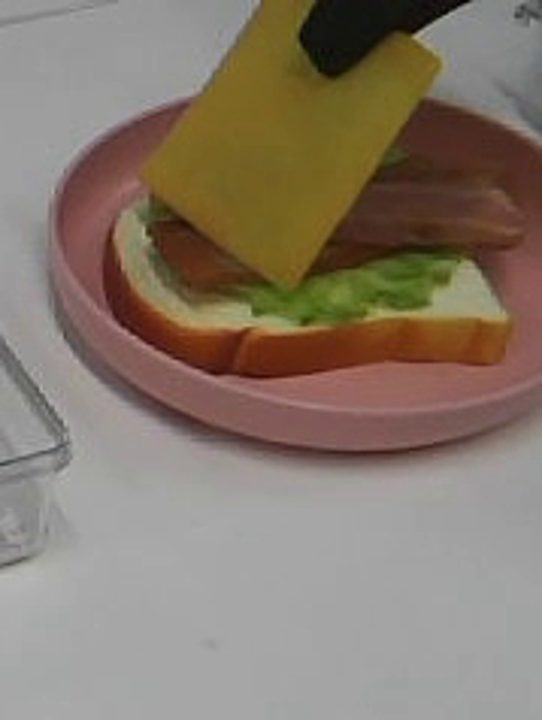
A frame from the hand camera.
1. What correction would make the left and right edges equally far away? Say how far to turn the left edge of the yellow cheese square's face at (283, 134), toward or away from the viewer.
turn it 25 deg toward the viewer
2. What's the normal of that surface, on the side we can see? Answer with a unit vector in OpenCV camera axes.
x=-0.43, y=0.17, z=-0.89
